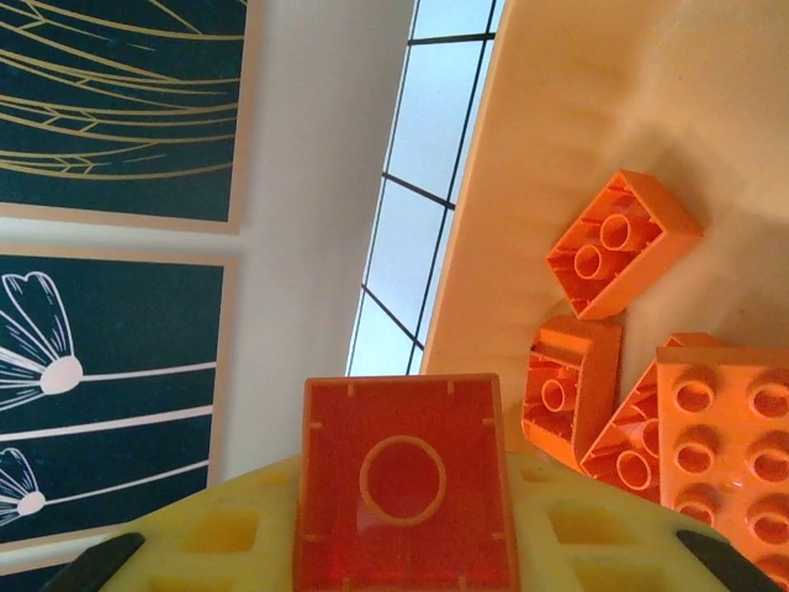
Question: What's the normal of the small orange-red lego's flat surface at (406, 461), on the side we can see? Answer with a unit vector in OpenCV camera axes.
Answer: [-0.05, -0.36, -0.93]

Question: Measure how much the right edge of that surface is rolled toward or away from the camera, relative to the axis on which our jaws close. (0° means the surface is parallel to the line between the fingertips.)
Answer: toward by 2°

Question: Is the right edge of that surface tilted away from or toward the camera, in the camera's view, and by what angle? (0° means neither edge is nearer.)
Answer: toward by 1°

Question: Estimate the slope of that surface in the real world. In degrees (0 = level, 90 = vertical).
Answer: 62°

